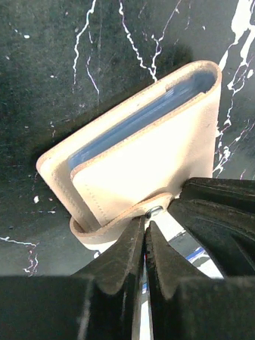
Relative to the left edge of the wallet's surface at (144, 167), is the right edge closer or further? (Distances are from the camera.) further
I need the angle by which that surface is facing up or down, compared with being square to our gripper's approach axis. 5° down
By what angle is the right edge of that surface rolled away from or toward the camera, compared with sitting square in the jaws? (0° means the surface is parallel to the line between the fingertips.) 33° away from the camera
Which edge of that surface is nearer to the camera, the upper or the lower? the upper edge
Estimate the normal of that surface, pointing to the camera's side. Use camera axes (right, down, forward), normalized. [0.51, 0.66, -0.55]
